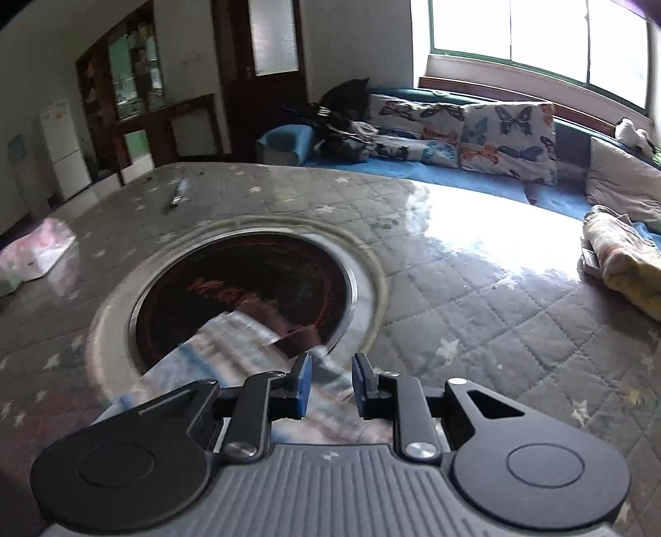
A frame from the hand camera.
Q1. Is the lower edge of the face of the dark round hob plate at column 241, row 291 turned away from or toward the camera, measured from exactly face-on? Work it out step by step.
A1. Normal (right, down, forward): (-0.07, -0.79, -0.61)
Result: Toward

